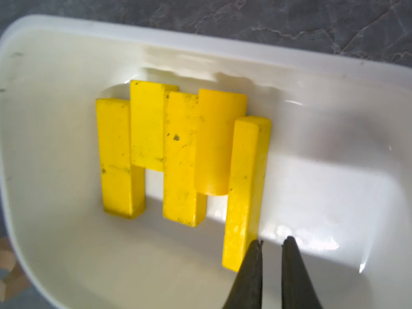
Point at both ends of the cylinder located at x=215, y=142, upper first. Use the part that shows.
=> x=220, y=90 and x=210, y=195
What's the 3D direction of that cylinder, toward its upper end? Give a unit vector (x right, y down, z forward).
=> [0.08, -0.94, -0.33]
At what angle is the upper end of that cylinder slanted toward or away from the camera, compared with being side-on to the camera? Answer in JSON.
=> {"direction": "toward", "degrees": 17}
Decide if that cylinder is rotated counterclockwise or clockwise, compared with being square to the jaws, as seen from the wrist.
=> Clockwise.
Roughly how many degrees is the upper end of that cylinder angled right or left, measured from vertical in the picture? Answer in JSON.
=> {"direction": "right", "degrees": 6}
